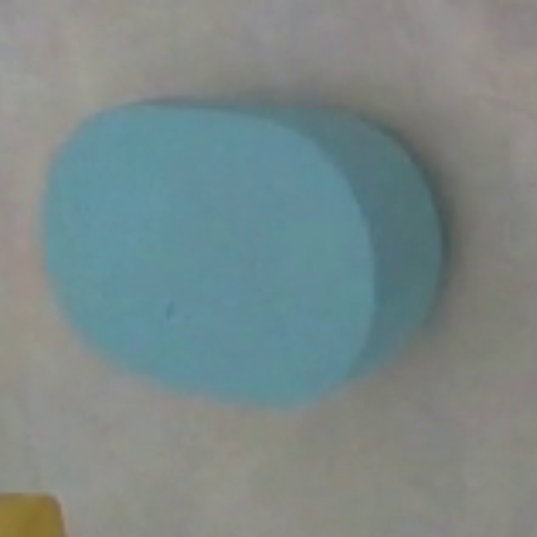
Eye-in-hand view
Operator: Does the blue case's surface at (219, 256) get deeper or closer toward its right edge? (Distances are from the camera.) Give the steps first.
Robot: Normal (right, down, forward): [-0.58, 0.18, -0.79]
Result: closer
